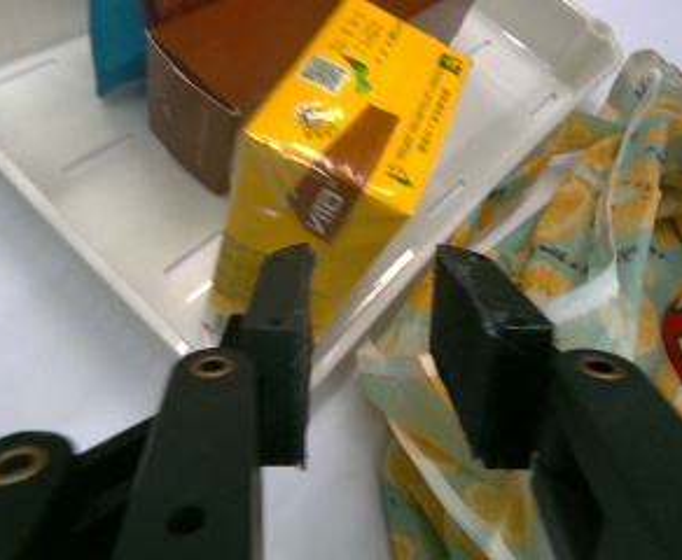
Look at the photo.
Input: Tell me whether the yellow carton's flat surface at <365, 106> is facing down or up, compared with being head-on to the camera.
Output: up
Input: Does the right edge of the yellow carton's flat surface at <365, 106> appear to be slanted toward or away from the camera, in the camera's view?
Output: away
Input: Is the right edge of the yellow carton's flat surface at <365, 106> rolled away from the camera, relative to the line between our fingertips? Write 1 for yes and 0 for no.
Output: 1
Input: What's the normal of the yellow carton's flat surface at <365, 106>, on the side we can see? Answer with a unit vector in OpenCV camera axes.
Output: [0.28, -0.44, -0.85]
